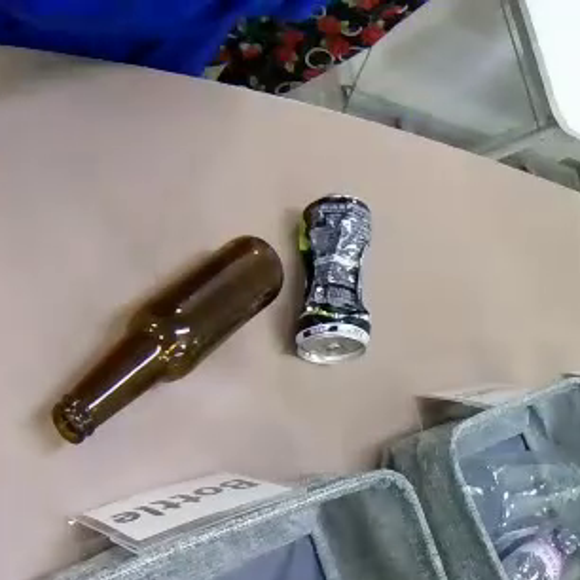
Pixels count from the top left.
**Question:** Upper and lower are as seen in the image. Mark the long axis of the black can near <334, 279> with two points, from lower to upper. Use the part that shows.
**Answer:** <336, 362> and <335, 196>

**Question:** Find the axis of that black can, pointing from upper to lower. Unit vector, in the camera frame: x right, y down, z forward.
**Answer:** x=0.00, y=0.91, z=-0.42

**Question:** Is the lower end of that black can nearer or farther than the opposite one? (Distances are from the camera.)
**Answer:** nearer

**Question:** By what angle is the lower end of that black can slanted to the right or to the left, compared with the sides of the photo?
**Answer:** 0°

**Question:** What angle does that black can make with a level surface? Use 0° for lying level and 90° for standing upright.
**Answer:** 1°

